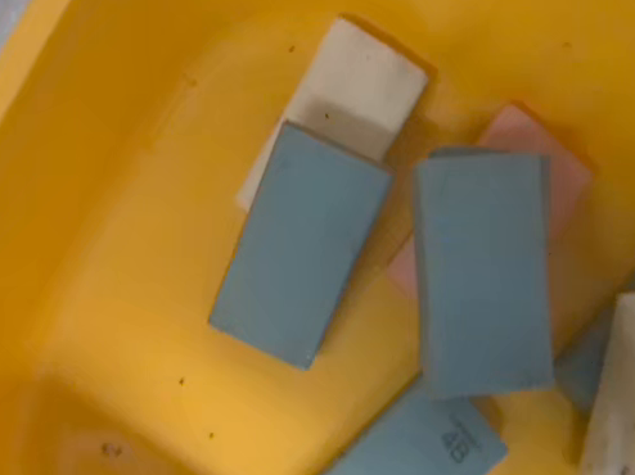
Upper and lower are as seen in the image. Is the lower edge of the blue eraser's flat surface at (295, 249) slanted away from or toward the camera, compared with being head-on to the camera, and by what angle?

away from the camera by 12 degrees

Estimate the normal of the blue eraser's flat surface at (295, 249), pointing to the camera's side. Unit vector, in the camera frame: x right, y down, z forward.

[-0.08, 0.20, -0.98]

